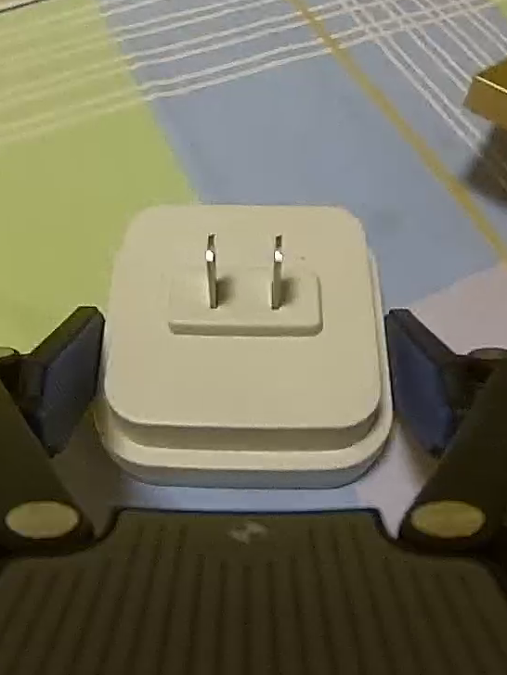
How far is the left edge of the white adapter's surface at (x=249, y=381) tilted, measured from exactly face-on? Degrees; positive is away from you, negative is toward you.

-1

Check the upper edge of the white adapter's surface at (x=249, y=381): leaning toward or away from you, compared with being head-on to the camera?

Away

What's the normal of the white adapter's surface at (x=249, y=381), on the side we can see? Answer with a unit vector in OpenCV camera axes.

[0.02, -0.45, -0.89]

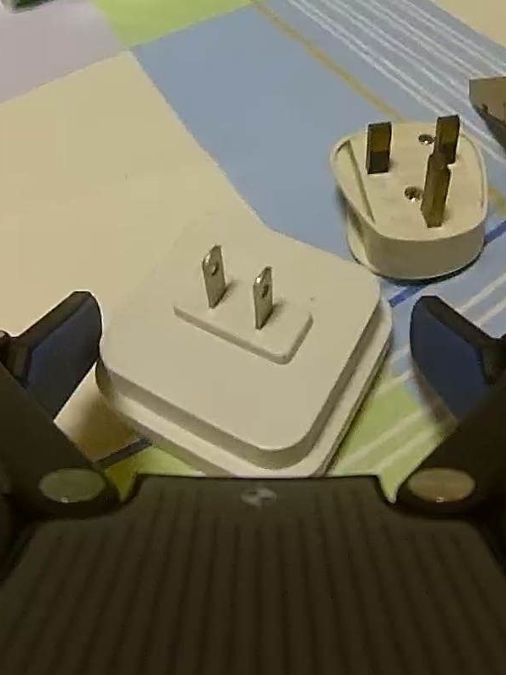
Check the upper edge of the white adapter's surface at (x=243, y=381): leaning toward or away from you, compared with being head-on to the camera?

Away

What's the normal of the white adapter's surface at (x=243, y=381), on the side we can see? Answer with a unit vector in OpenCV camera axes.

[-0.02, -0.28, -0.96]

